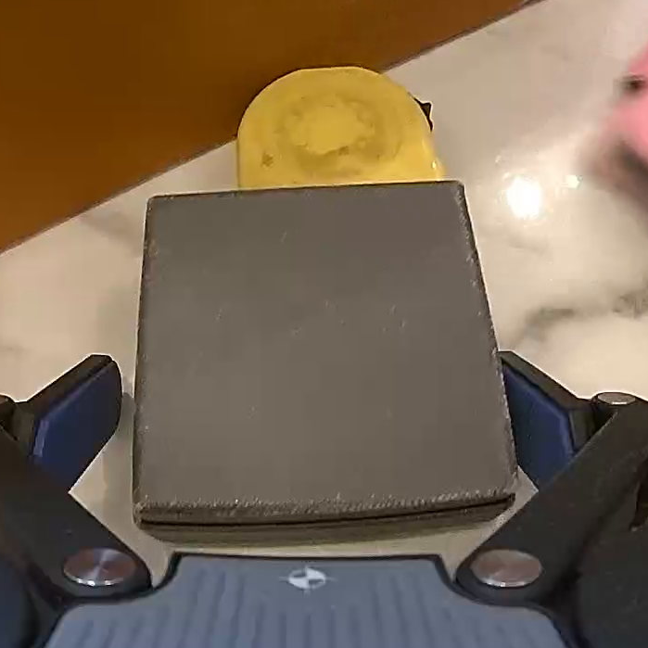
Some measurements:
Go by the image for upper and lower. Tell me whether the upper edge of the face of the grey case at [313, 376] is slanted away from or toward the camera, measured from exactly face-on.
away

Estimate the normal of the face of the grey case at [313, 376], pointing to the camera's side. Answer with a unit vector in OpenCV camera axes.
(0.00, -0.41, -0.91)

